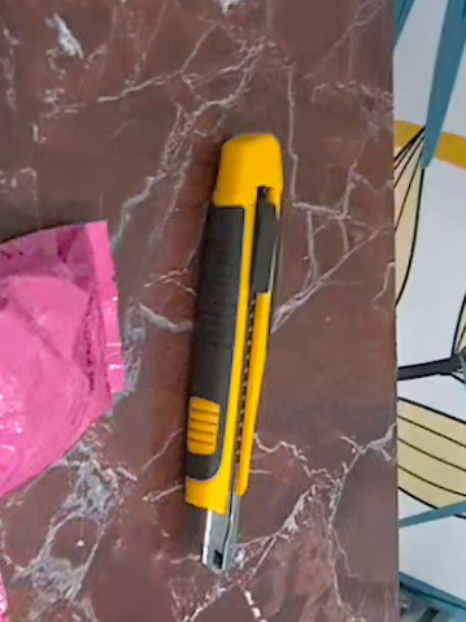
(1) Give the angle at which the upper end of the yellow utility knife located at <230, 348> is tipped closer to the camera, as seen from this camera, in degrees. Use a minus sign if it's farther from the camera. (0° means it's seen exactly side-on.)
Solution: 4
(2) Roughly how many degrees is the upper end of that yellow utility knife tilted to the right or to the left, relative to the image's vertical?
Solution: 6 degrees right
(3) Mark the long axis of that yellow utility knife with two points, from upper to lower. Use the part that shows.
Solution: <252, 133> and <206, 569>
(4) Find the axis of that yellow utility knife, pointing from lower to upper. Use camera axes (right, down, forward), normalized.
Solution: [0.11, -0.99, -0.02]
